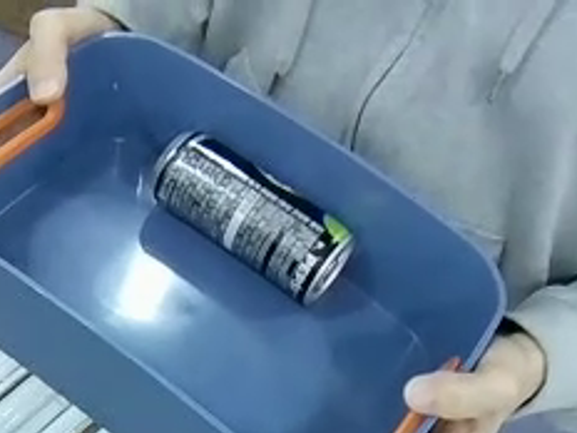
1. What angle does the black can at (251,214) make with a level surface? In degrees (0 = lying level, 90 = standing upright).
1°.
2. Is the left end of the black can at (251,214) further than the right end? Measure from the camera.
Yes.
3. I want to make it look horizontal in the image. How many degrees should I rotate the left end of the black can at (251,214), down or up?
Turn it down by 35°.
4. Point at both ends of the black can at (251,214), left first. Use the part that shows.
(162,155) and (337,276)
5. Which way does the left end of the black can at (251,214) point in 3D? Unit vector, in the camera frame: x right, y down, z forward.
(-0.79, -0.56, 0.23)
